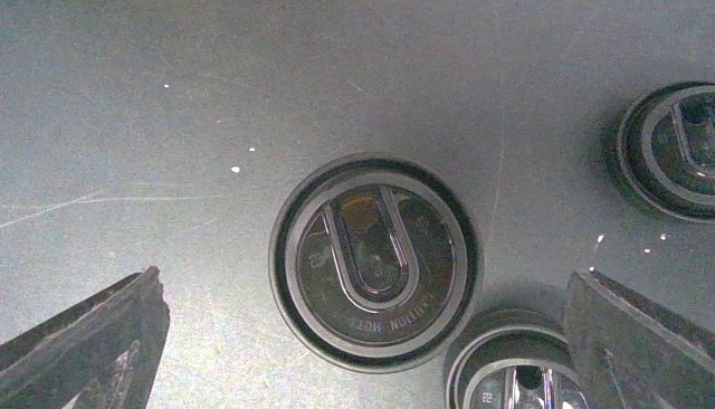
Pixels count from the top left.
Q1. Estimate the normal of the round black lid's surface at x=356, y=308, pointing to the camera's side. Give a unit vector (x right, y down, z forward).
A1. [-0.01, -0.03, -1.00]

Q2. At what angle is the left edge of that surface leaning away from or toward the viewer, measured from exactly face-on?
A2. 0 degrees

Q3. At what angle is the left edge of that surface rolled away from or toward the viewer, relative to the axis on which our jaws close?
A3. 0 degrees

